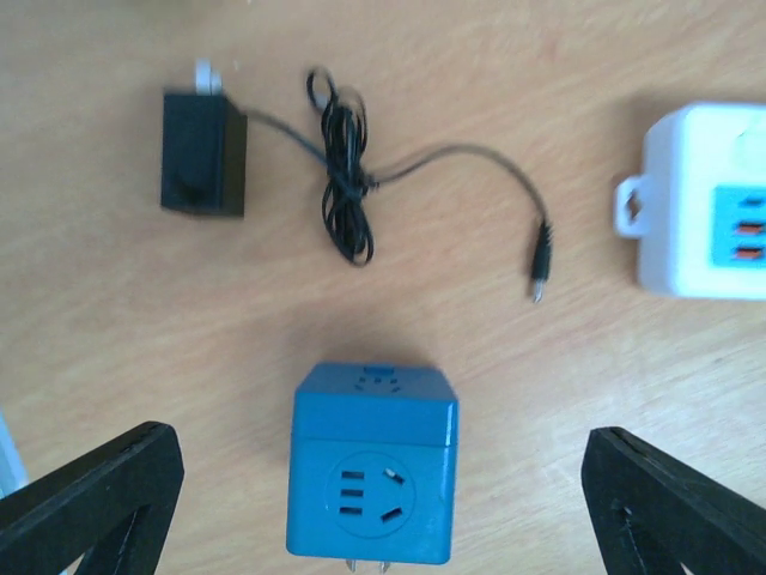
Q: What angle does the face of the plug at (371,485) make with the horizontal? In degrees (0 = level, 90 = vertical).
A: 1°
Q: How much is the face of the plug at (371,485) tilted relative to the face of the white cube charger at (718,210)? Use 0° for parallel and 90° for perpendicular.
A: 0°
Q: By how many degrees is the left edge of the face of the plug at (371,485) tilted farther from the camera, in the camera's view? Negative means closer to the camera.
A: 3
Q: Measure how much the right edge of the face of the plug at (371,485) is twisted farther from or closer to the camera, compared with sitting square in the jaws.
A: Closer by 1°
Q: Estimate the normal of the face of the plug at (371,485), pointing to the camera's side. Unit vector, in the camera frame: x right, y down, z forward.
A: x=-0.02, y=0.02, z=-1.00
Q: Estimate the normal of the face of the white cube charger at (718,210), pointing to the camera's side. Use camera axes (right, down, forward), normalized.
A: x=-0.02, y=0.02, z=-1.00
